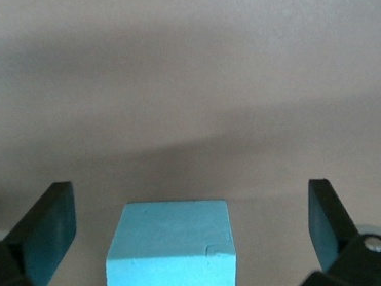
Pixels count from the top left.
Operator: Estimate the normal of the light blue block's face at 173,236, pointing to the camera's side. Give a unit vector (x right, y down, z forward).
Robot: [-0.02, -0.95, -0.32]
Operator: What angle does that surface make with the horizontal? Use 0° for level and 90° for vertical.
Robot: 89°
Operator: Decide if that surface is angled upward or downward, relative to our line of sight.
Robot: Upward
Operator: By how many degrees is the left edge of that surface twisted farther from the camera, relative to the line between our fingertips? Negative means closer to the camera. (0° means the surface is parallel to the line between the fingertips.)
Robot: 0
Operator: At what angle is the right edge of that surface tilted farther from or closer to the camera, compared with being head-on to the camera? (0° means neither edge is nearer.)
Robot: Closer to the camera by 5°
